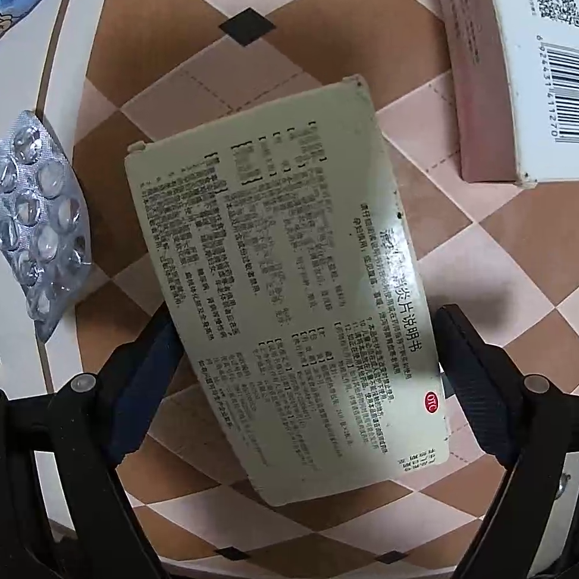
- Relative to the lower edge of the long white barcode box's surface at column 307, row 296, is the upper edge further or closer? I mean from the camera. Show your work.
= Normal (right, down, forward): (-0.03, 0.26, -0.97)
Result: closer
